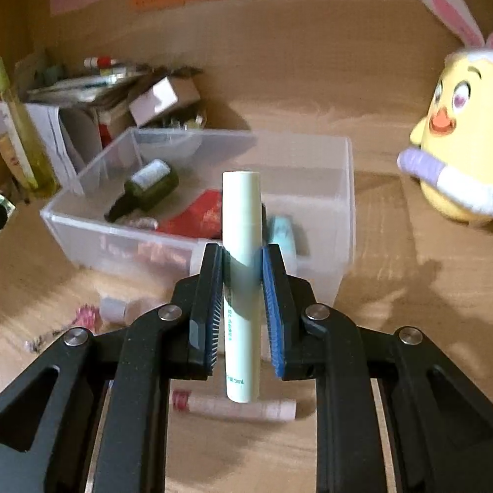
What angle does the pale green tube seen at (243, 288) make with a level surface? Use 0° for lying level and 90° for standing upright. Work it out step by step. Ends: upper (242, 171); lower (243, 402)
Axis, lower to upper (right, down, forward): x=0.00, y=-1.00, z=-0.10
Up: x=-0.09, y=-0.67, z=-0.74
Result: 48°
